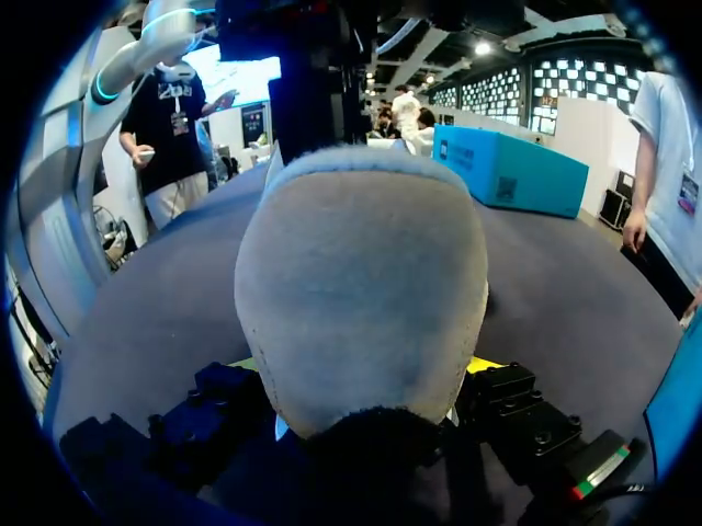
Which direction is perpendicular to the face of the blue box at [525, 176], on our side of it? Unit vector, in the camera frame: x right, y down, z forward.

x=-0.02, y=0.56, z=-0.83

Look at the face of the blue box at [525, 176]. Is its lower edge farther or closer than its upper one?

farther

